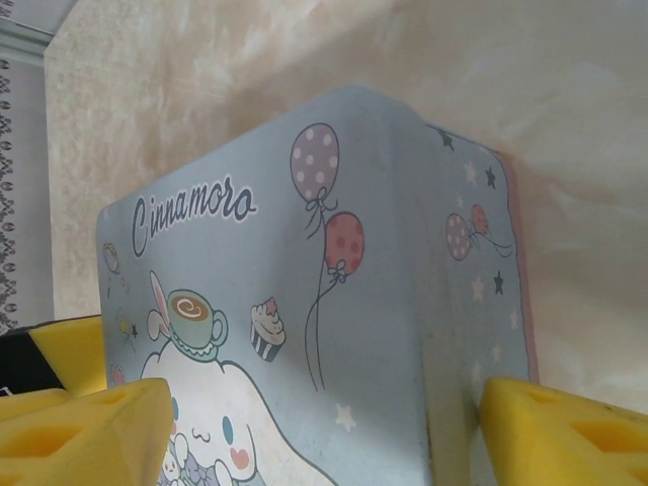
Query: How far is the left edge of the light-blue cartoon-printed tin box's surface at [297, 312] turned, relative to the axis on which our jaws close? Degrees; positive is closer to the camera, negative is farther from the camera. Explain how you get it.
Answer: Normal (right, down, forward): (-0.68, 0.02, -0.73)
Line between the fingertips: (1.00, 0.00, 0.00)
Result: -43
